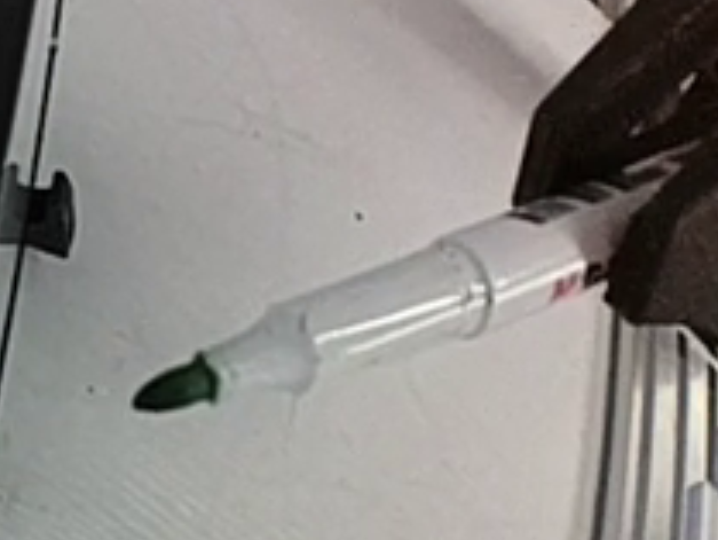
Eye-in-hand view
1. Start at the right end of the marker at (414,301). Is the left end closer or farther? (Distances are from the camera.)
closer
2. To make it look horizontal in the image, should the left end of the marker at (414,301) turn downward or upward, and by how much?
turn it upward by 22 degrees
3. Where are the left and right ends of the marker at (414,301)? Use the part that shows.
(136,408) and (690,186)
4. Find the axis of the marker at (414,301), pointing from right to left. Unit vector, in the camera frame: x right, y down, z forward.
(-0.78, 0.28, -0.56)
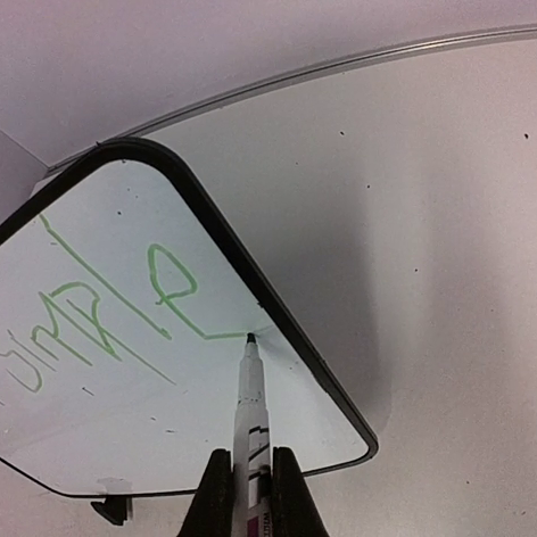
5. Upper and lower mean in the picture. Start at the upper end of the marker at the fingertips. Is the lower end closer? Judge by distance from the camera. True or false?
true
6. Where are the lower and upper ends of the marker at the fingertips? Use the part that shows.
(252,536) and (251,333)
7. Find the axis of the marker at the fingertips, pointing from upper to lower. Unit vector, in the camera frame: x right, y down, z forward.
(0.04, 0.39, -0.92)
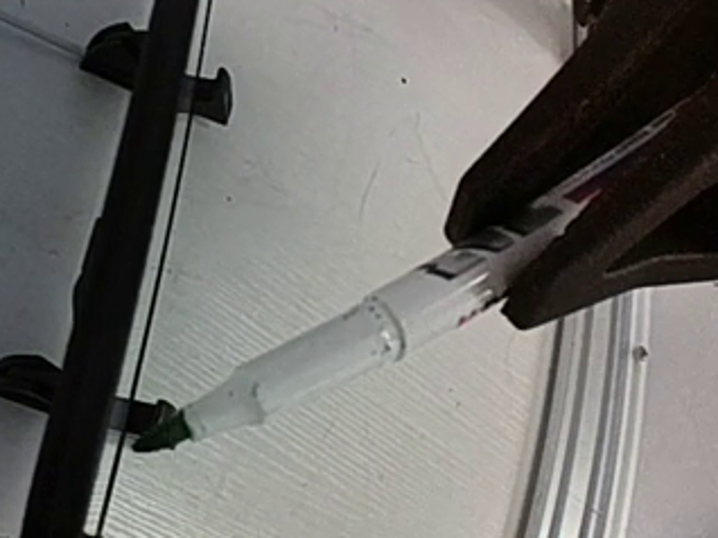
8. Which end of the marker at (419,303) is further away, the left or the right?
the right end
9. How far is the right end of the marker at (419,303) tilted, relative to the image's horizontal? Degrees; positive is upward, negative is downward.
32
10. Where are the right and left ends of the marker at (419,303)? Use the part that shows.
(681,117) and (140,459)
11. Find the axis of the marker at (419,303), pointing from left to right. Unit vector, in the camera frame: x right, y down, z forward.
(0.81, -0.46, 0.36)
